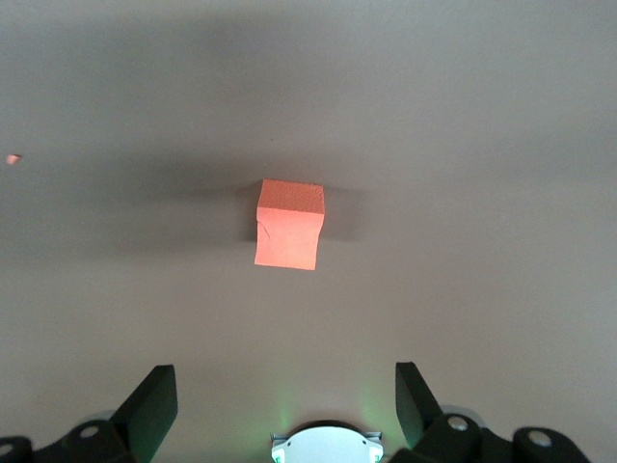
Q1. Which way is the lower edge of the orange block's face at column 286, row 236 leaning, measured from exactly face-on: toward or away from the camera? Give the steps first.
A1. Normal (right, down, forward): [-0.04, 0.51, -0.86]
Result: away from the camera

